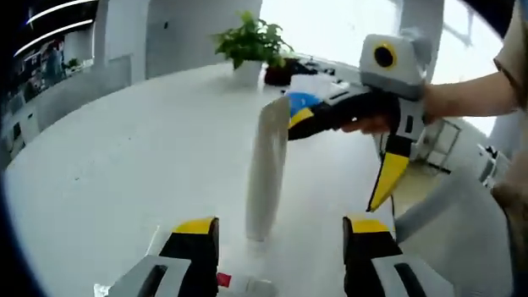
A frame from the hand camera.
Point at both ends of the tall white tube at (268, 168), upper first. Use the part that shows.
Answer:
(280, 96) and (256, 240)
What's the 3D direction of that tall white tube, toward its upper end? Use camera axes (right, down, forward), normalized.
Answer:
[0.12, -0.84, -0.53]
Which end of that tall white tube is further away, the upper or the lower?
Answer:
lower
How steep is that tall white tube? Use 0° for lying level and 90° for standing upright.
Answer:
88 degrees
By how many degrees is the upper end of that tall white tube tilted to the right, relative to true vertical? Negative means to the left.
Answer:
0
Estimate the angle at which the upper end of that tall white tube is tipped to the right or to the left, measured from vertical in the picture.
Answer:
right by 9 degrees
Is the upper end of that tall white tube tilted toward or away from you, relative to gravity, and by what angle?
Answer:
away by 2 degrees
